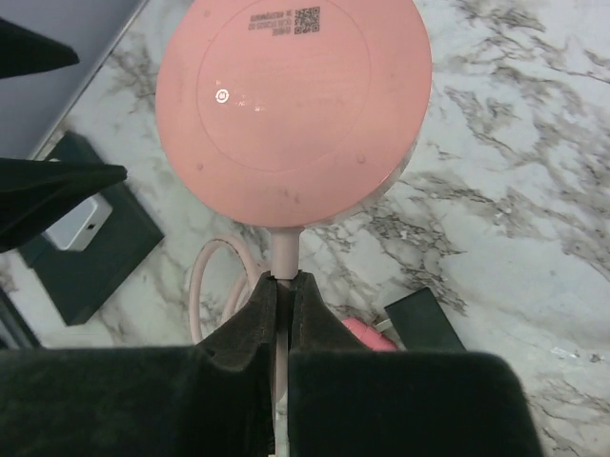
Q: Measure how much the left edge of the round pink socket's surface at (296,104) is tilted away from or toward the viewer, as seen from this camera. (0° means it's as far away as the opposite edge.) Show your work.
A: Normal (right, down, forward): (-0.22, -0.07, -0.97)
Result: away by 15 degrees
